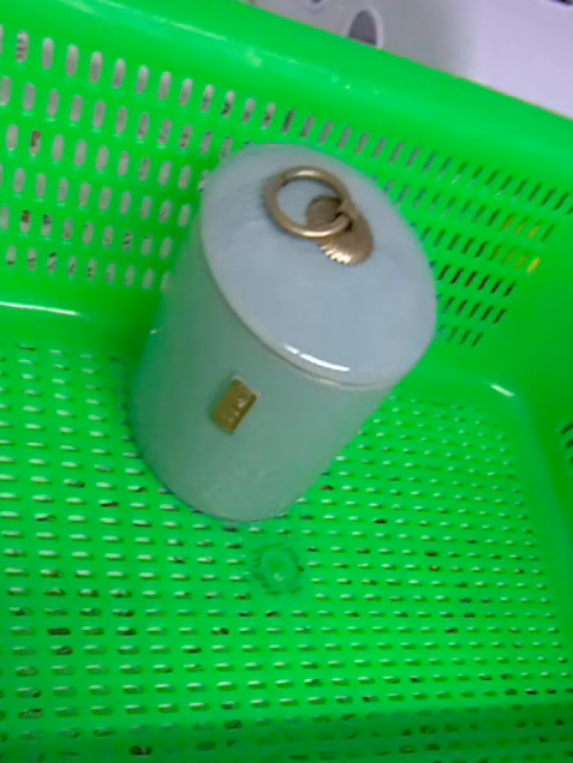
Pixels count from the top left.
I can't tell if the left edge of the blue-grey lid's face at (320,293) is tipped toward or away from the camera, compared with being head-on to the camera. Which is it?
toward
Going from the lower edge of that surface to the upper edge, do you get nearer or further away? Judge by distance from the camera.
further away
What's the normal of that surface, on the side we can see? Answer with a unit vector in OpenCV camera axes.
[0.31, -0.50, -0.81]
